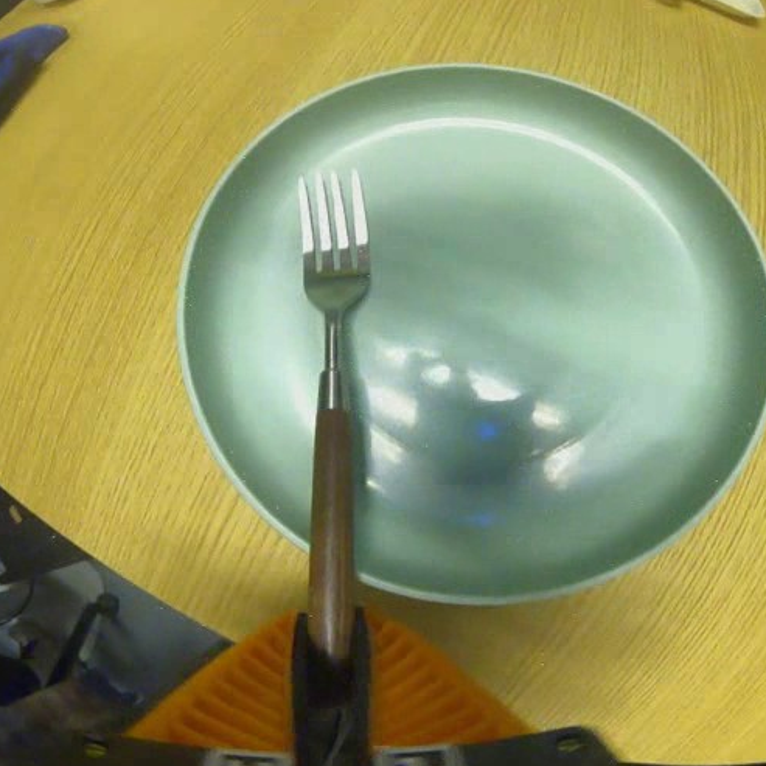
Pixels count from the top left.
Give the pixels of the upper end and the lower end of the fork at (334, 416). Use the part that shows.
(335, 170) and (330, 662)

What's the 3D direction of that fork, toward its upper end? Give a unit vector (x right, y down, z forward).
x=-0.03, y=-0.92, z=0.40

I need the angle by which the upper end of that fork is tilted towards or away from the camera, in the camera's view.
27 degrees away

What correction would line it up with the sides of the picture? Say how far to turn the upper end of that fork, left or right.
turn it 1 degree left

